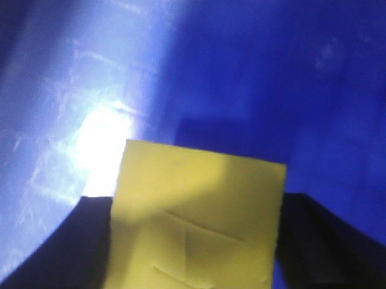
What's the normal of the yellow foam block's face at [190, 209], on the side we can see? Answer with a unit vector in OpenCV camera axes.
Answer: x=-0.01, y=-0.16, z=-0.99
